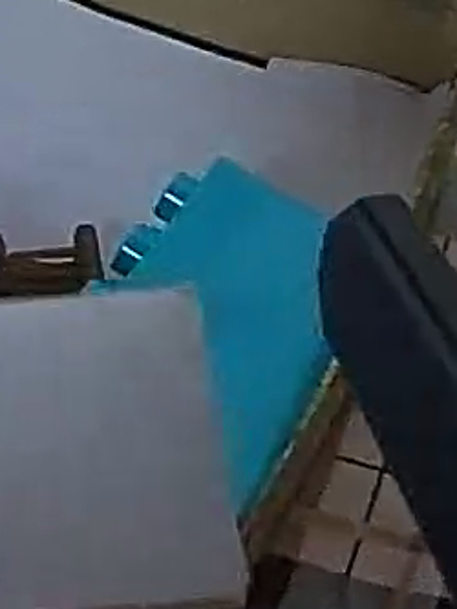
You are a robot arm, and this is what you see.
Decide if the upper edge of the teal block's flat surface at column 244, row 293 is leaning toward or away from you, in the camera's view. Away from me.
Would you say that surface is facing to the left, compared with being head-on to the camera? No.
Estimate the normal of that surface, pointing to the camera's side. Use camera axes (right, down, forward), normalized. x=0.22, y=-0.61, z=-0.76
